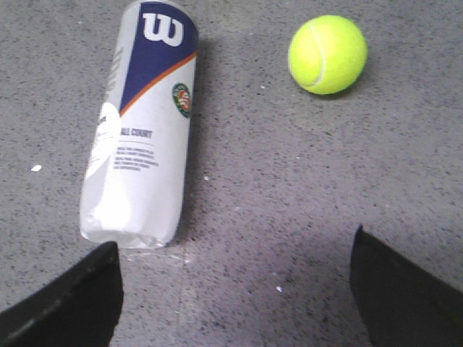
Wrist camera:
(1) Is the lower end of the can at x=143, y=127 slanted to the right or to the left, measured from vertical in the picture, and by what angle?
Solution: 10 degrees left
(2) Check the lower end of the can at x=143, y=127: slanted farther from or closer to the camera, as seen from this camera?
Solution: closer
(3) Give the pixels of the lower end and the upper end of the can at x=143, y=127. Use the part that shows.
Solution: x=122, y=247 and x=165, y=0
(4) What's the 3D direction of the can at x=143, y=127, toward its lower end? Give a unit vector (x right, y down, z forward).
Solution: [-0.05, 0.92, -0.39]
